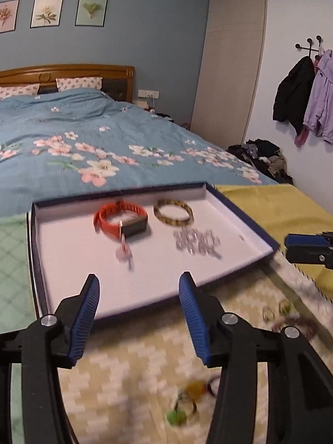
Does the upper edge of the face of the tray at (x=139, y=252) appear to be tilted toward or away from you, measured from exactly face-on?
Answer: Away
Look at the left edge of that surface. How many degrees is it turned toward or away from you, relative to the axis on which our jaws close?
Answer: 6 degrees toward
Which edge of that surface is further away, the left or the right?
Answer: Right
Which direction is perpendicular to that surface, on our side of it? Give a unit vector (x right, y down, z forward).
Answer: (0.20, -0.79, -0.59)
